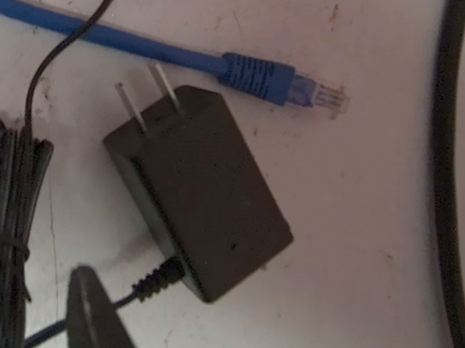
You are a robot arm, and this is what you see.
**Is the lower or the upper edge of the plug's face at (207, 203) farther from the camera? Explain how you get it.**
Normal (right, down, forward): (0.54, 0.24, -0.81)
Result: lower

